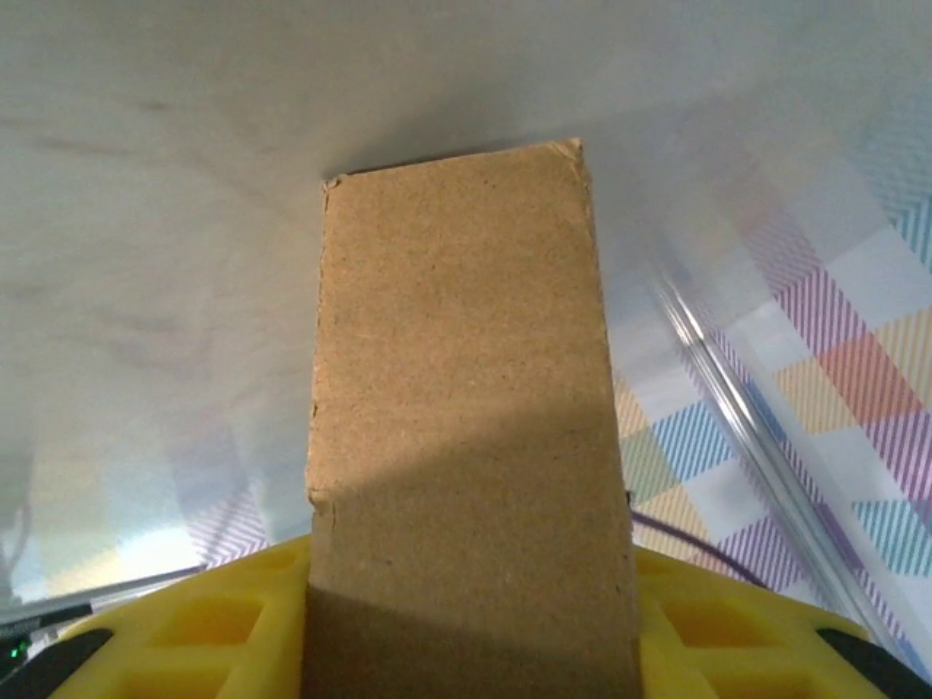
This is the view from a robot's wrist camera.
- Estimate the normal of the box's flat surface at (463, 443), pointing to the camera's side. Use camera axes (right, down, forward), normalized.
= x=-0.14, y=-0.32, z=-0.94
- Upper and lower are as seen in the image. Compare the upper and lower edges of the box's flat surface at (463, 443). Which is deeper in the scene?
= The upper edge
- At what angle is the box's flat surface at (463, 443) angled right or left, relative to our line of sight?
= Left by 8°
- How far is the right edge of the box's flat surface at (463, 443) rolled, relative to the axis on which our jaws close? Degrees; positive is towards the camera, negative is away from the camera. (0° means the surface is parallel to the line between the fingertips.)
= 9
